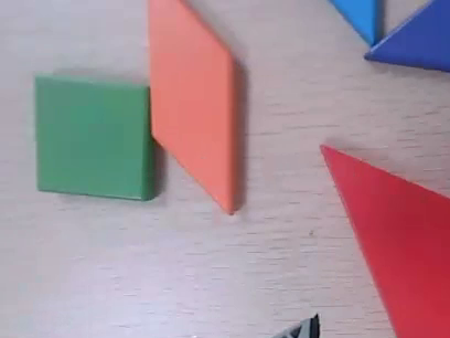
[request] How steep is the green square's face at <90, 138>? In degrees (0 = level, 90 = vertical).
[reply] 1°
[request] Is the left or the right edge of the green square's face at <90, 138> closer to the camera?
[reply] Right
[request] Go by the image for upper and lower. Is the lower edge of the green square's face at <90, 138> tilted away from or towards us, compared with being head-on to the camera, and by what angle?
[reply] Away by 2°
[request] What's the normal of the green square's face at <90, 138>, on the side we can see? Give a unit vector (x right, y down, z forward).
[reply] (-0.21, 0.07, -0.97)
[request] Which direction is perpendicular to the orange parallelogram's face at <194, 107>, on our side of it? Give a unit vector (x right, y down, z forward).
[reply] (-0.29, 0.08, -0.95)
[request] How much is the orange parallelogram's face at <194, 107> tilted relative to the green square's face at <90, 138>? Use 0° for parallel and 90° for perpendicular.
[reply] 4°
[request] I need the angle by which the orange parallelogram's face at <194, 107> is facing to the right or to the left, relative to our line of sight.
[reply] Left by 20°
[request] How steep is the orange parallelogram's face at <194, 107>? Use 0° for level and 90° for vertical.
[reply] 4°
